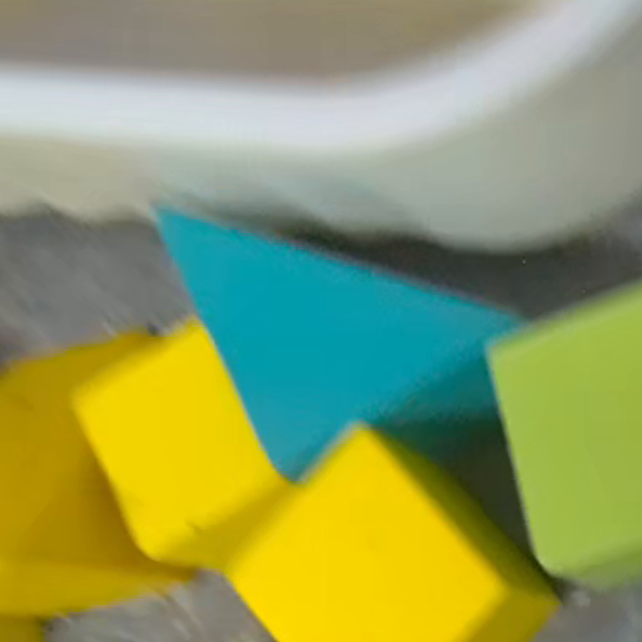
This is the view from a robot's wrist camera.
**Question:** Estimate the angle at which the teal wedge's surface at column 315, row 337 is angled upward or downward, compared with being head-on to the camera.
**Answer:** Upward by 17°

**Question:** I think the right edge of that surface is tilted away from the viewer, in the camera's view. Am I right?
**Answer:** No

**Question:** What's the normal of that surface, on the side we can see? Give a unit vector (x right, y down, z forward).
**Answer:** (-0.44, -0.27, -0.86)

